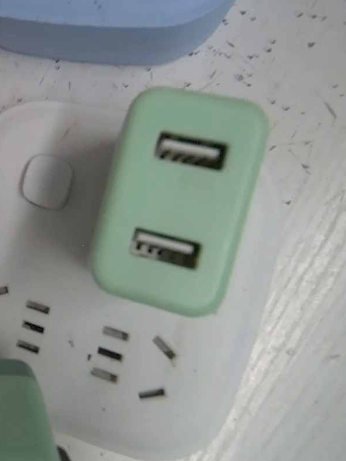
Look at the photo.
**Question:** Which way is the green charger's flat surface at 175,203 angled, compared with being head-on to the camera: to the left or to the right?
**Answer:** To the right.

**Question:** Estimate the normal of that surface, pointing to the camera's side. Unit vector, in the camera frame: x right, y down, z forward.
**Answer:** (0.20, -0.02, -0.98)

